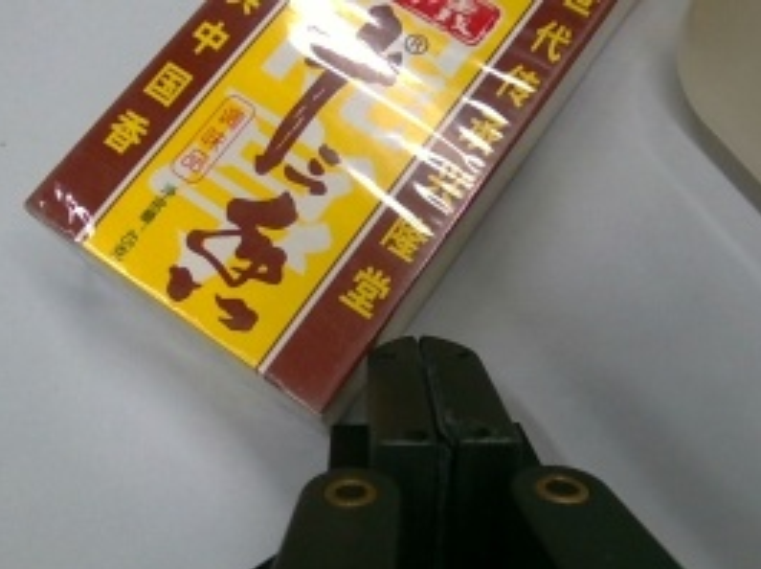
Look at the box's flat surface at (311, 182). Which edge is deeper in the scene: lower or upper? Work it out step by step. Normal (right, down, forward): (0.03, -0.33, -0.95)
Result: The upper edge.
